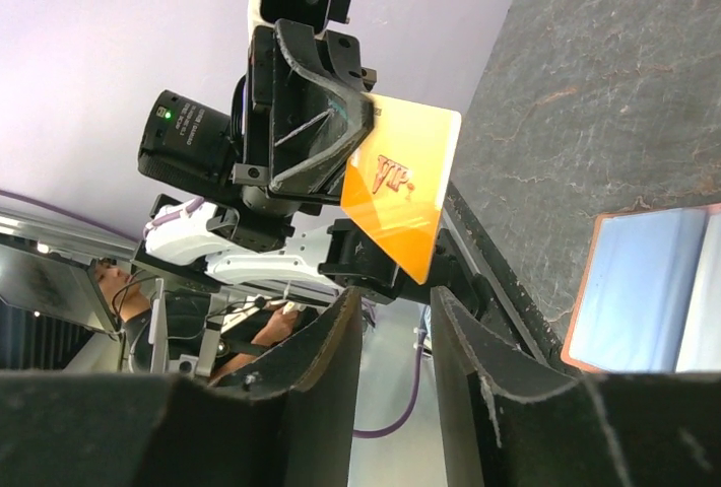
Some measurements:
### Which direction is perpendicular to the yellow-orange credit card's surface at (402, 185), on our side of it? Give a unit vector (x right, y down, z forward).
[-0.90, -0.06, -0.43]

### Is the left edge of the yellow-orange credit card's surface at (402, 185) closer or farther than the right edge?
Farther.

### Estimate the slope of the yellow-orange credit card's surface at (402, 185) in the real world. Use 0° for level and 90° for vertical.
20°.

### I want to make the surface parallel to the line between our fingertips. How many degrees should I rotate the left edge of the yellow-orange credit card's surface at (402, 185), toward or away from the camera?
Turn it toward the camera by 59°.

